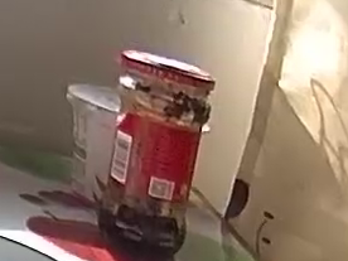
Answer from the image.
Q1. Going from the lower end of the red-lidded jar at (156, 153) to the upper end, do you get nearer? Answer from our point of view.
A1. yep

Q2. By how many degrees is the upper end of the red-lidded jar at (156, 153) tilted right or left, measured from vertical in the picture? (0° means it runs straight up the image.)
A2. 11° right

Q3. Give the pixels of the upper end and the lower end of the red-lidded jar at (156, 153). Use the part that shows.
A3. (173, 58) and (134, 247)

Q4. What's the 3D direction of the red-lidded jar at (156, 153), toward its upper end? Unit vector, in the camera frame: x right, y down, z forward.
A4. (0.26, -0.95, -0.15)

